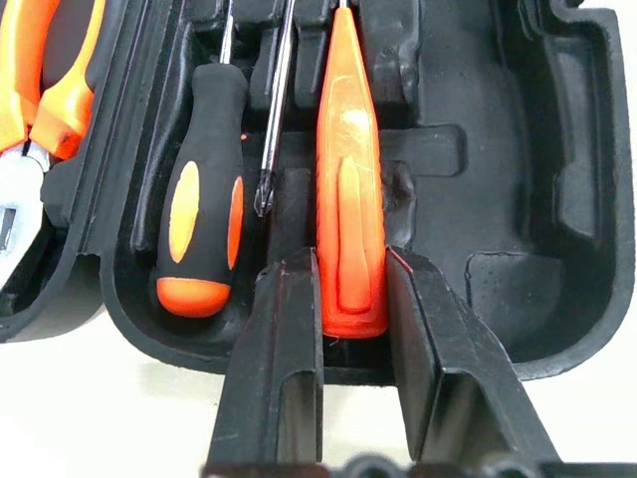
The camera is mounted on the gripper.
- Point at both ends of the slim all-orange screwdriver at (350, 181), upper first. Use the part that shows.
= (342, 7) and (357, 338)
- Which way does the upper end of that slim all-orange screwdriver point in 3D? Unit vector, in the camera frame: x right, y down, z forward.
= (-0.01, -0.92, 0.40)
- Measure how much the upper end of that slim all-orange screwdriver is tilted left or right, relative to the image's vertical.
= Left by 3°.
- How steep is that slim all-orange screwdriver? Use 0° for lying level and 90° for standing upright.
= 13°.
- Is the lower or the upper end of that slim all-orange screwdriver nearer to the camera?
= Lower.
